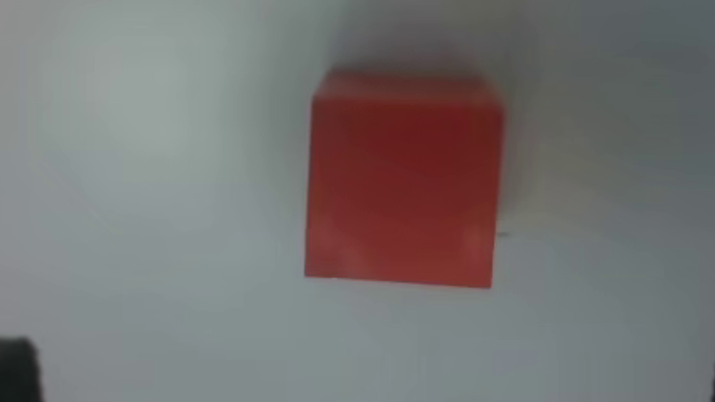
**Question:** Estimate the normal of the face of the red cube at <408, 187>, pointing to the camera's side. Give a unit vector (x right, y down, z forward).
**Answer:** (0.00, 0.28, -0.96)

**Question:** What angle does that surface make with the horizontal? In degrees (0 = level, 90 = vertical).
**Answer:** 5°

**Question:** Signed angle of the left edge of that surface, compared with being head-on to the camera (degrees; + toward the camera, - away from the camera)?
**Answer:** 3

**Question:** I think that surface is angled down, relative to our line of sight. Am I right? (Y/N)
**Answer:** Y

